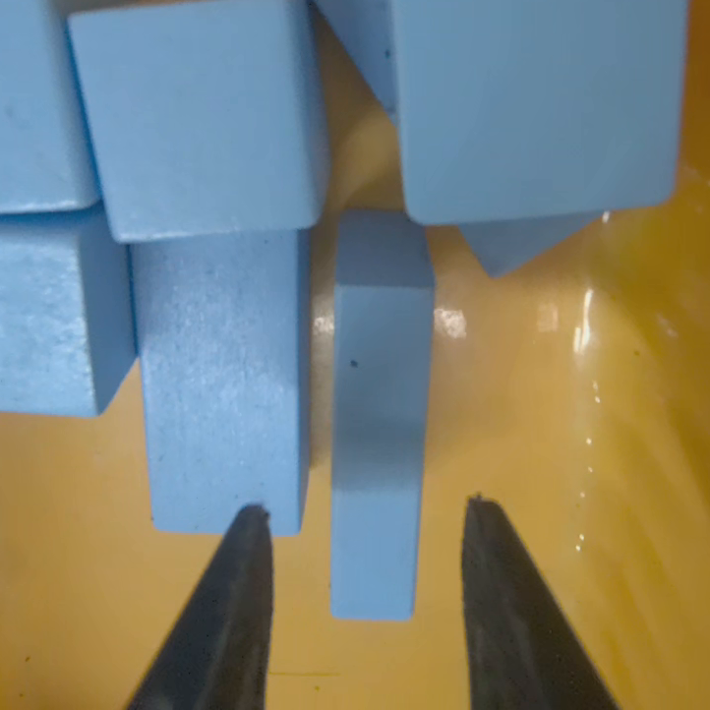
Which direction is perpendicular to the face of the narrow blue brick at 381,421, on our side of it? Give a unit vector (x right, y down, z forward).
(0.10, 0.59, -0.80)
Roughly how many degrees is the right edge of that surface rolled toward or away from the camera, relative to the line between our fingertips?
Away by 7 degrees.
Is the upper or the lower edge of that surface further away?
Lower.
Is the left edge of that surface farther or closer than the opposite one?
Closer.
